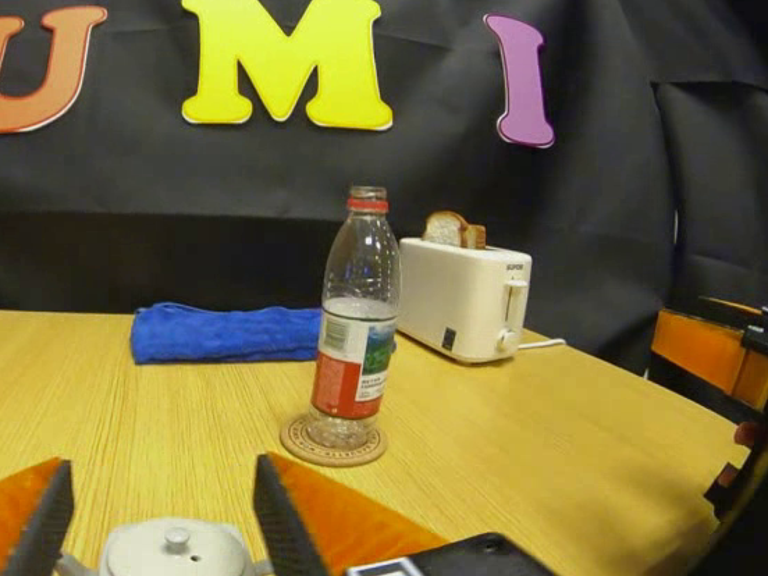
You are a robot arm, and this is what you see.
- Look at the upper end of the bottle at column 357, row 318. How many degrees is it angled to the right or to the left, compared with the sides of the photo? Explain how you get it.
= Ends: upper column 364, row 186; lower column 336, row 448
Result: 6° right
